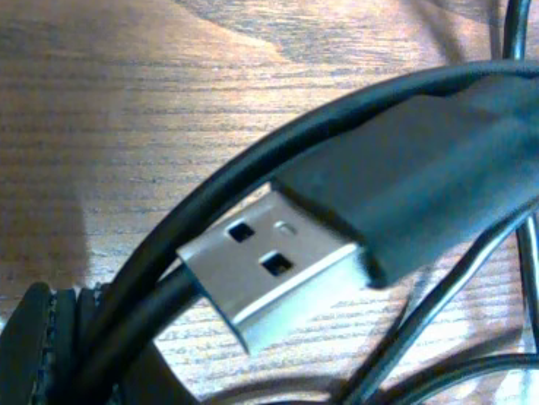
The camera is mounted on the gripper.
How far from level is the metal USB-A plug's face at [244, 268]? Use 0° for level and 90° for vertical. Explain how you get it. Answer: Normal (right, down, forward): [-0.09, -0.64, -0.76]
Up: [0.62, 0.21, -0.76]
Result: 67 degrees
